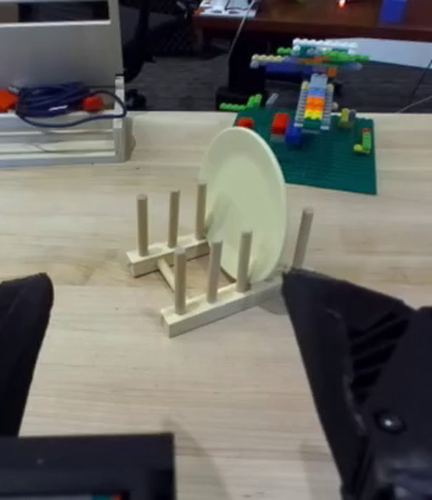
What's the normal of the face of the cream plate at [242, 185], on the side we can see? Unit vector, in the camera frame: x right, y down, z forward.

x=-0.78, y=0.38, z=-0.50

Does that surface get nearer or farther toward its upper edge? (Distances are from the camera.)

nearer

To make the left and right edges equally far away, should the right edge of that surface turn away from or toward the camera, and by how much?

turn it 52 deg away from the camera

